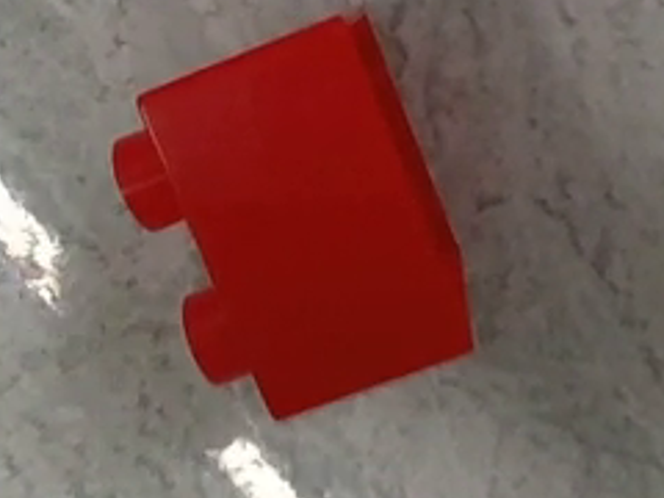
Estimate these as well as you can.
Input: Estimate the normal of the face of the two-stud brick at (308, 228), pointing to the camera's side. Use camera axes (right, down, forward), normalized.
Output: [-0.10, 0.27, -0.96]
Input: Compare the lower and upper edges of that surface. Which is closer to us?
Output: upper
